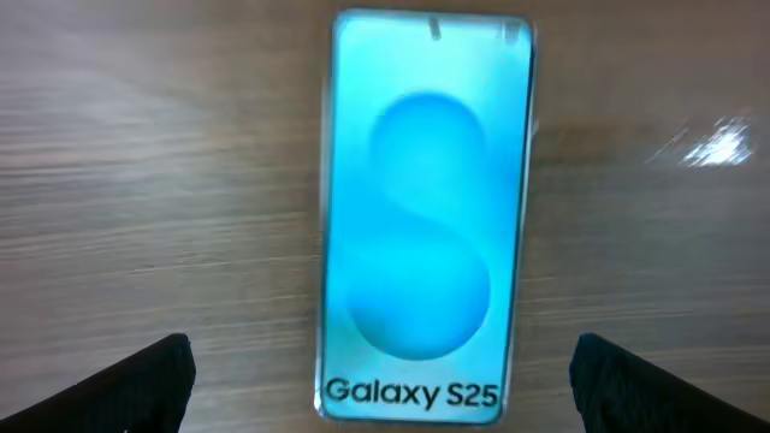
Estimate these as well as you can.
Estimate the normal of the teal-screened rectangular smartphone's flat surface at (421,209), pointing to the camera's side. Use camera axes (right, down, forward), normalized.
x=0.03, y=0.08, z=-1.00

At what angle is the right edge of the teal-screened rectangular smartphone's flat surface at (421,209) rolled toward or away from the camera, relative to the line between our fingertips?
2 degrees away

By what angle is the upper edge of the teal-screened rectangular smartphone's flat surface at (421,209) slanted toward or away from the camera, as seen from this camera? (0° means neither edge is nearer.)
4 degrees toward

